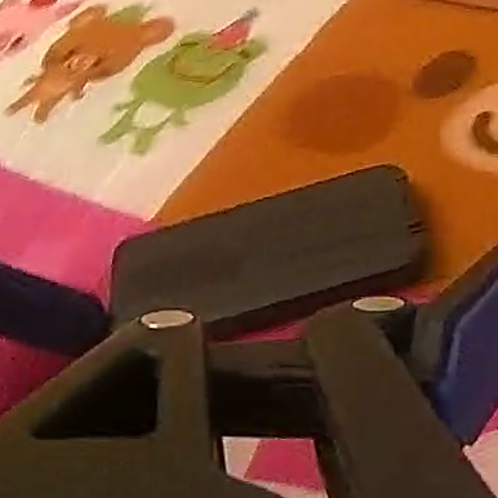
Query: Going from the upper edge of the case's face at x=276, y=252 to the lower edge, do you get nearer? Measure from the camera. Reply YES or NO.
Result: YES
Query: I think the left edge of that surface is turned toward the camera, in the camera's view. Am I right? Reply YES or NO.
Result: NO
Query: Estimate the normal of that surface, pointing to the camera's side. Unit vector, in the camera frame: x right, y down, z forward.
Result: (-0.35, -0.68, -0.64)
